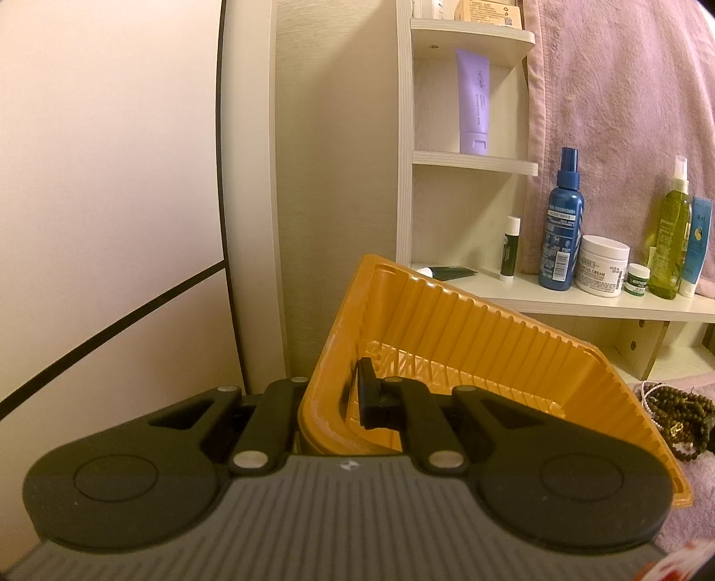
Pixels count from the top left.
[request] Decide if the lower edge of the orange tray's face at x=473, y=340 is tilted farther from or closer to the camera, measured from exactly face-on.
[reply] farther
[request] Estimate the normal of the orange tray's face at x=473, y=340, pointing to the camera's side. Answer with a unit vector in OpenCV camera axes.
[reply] [-0.07, 0.22, -0.97]
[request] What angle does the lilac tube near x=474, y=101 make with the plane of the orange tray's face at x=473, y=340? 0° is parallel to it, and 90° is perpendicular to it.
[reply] 7 degrees
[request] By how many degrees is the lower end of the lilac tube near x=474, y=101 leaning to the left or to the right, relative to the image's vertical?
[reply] 0 degrees
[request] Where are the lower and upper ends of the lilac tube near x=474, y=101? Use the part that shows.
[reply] x=472, y=154 and x=472, y=49
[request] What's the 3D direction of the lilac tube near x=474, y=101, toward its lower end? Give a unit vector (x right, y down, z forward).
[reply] [-0.03, 0.94, 0.34]
